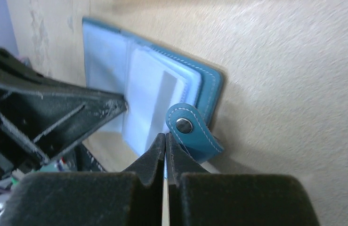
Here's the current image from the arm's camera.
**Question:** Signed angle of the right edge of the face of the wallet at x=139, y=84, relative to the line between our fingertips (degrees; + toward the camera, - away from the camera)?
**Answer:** 46

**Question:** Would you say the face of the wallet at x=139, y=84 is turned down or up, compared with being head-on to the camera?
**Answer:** down

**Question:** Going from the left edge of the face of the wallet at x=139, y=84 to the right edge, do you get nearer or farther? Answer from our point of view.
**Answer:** nearer

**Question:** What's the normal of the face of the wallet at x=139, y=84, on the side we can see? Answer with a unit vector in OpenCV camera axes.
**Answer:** (-0.70, 0.23, -0.68)

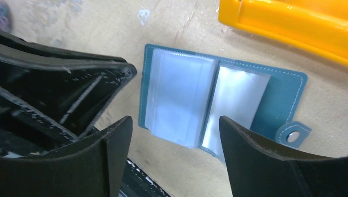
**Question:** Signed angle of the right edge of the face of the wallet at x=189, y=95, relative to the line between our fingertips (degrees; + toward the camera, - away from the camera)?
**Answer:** 26

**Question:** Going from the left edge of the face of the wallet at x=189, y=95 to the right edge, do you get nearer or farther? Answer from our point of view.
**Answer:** nearer

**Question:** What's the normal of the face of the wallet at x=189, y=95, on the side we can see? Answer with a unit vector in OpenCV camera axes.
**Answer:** (-0.46, 0.19, -0.87)

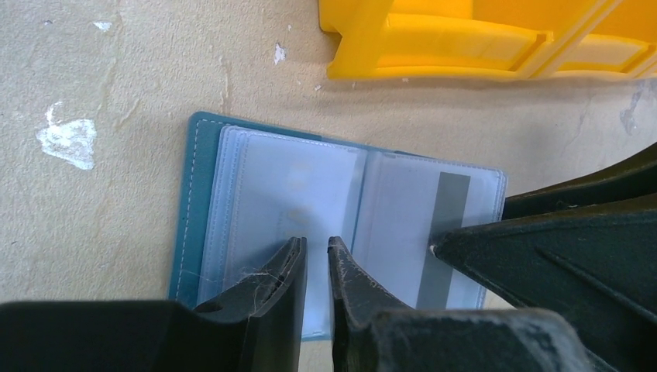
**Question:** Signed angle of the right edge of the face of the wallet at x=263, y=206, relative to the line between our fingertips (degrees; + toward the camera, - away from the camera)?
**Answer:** -26

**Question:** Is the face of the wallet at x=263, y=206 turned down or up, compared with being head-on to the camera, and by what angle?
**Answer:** down by 12 degrees

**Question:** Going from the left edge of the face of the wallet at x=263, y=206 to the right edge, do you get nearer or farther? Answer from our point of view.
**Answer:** farther

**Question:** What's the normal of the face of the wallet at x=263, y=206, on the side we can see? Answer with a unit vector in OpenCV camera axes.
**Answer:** (0.43, 0.15, -0.89)

